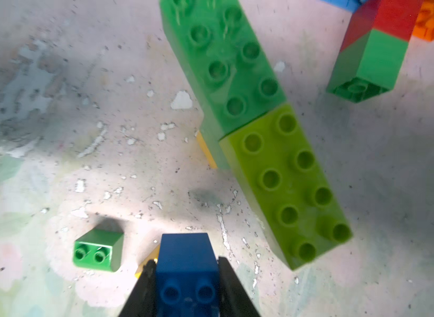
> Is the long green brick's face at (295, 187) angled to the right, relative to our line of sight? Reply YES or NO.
YES
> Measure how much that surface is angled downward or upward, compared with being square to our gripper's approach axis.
Upward by 26 deg.
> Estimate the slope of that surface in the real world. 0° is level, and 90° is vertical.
2 deg.
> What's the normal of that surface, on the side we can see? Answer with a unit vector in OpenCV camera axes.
x=0.17, y=-0.02, z=-0.99
